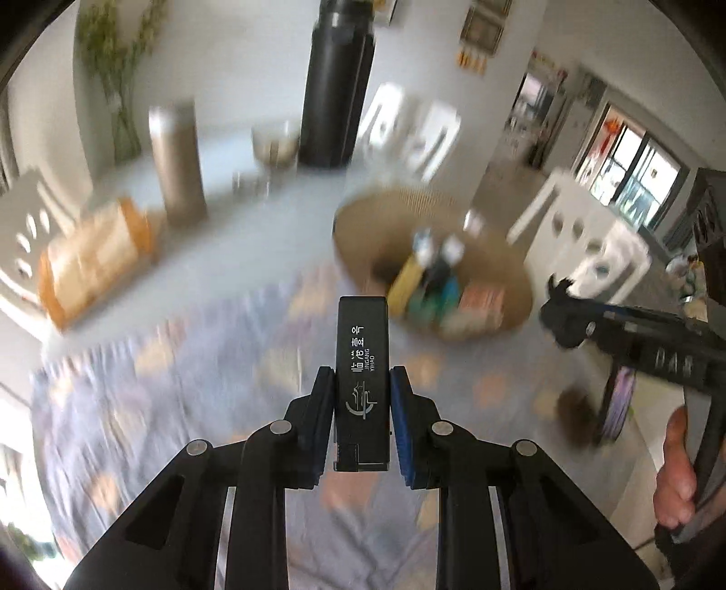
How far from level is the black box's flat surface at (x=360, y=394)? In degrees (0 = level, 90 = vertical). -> 21 degrees
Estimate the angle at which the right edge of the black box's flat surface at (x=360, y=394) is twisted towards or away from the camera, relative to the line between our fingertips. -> 11 degrees towards
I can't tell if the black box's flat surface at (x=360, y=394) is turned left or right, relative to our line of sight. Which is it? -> Left
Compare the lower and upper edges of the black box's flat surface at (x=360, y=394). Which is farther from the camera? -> Upper
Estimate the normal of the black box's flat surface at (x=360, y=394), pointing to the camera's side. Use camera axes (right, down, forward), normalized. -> [-0.17, -0.56, -0.81]
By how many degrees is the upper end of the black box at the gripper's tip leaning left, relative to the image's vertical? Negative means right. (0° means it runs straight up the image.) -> -1
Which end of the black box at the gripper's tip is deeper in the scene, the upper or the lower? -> Upper
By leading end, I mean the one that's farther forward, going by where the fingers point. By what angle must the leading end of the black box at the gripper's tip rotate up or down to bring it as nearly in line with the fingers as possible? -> Turn it 42 degrees down
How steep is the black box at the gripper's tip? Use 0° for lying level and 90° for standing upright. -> 6 degrees
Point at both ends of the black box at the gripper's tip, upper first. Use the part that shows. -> (x=363, y=296) and (x=361, y=471)
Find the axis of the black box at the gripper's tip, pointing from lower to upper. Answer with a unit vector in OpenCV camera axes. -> [0.01, -0.82, 0.57]
